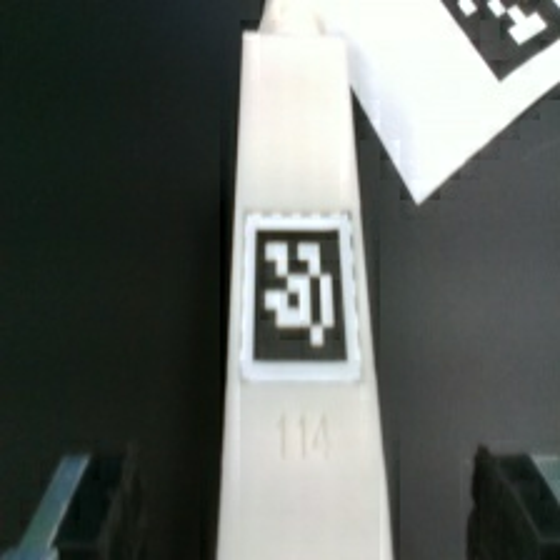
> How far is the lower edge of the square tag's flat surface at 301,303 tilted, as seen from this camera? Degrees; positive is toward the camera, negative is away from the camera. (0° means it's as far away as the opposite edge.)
33
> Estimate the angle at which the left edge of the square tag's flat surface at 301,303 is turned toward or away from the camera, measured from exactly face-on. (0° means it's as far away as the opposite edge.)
toward by 3°
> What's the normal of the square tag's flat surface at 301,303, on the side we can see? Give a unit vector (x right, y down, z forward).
[0.00, -0.58, -0.82]
